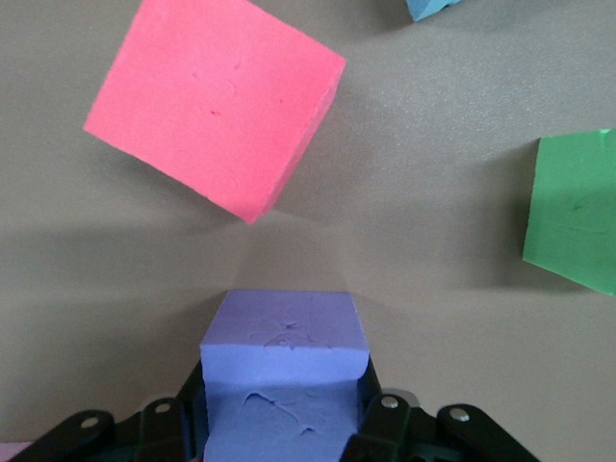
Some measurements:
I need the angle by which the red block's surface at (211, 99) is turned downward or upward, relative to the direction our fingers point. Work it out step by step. Normal (right, down, forward): [0.01, 0.16, -0.99]
Fingers: [0.00, -0.11, 0.99]
Result: Downward by 3 degrees.
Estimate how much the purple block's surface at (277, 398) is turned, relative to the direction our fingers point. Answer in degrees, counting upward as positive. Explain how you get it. Normal (right, down, forward): [0.04, 0.18, -0.98]
Fingers: [0.00, -0.11, 0.99]
Result: -4
